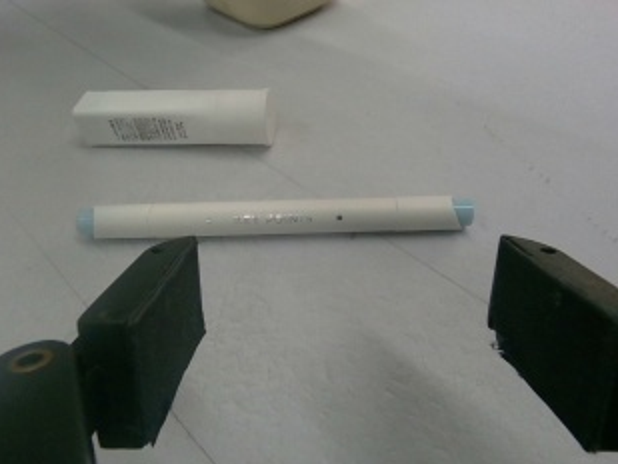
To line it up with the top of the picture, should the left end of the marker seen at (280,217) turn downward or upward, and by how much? turn it 1° upward
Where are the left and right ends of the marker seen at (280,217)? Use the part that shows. (78,221) and (473,214)
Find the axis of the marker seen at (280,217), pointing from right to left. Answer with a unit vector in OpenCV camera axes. (-1.00, 0.02, 0.01)
